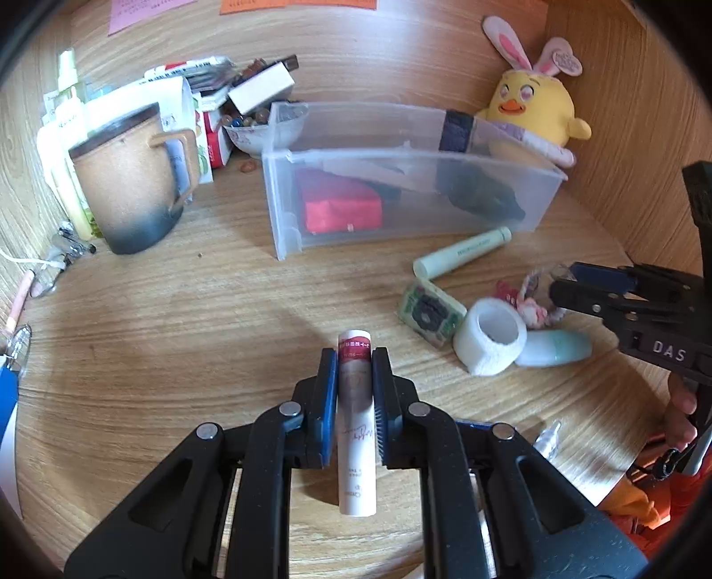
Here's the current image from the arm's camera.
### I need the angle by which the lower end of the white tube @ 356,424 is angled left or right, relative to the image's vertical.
2 degrees right

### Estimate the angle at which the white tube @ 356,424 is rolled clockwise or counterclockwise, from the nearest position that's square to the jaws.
2 degrees counterclockwise

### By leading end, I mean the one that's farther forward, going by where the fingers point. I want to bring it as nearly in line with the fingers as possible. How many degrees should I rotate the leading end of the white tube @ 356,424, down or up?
Turn it 49 degrees down

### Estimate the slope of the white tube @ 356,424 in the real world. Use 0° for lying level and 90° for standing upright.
15 degrees

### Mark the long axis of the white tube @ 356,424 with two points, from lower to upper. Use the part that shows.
359,516 and 353,330

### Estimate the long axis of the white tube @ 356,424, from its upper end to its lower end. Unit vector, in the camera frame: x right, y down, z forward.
(0.03, 0.90, -0.43)

